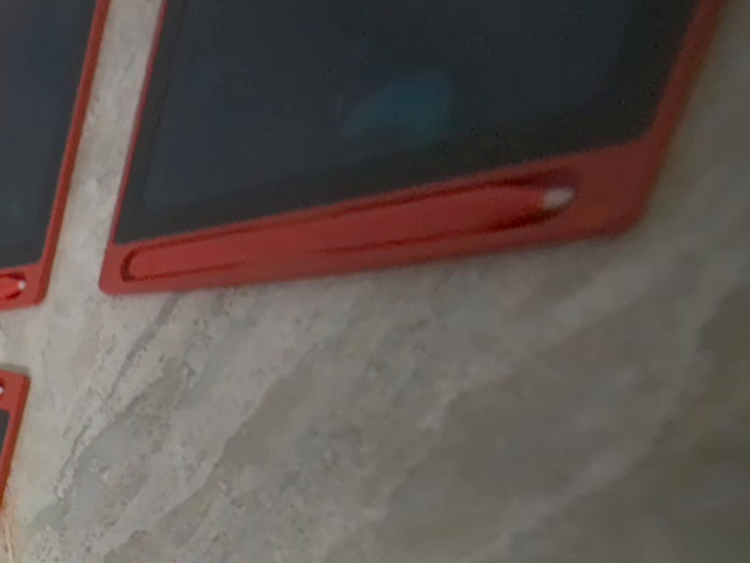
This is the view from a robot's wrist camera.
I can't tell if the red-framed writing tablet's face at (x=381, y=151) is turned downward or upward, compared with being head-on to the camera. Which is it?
Up
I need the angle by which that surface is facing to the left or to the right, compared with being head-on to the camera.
32° left
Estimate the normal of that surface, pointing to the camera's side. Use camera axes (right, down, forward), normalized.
x=-0.47, y=-0.28, z=-0.84
